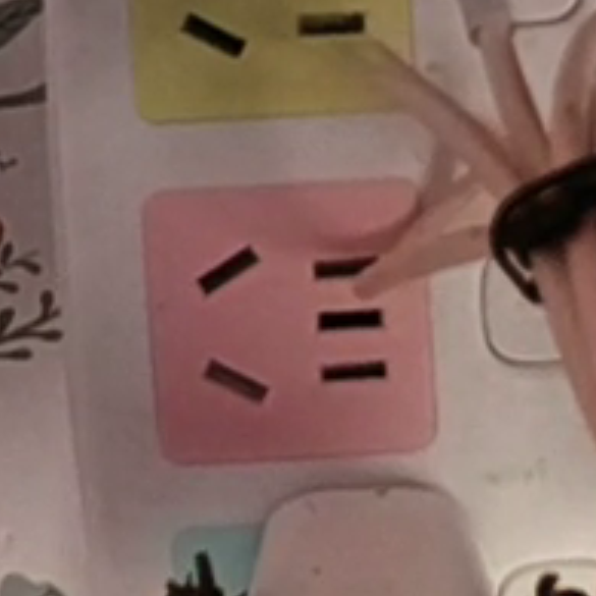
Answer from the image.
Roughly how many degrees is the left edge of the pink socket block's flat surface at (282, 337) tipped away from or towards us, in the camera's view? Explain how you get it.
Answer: Normal (right, down, forward): x=-0.05, y=0.13, z=-0.99
Result: Away by 4°.
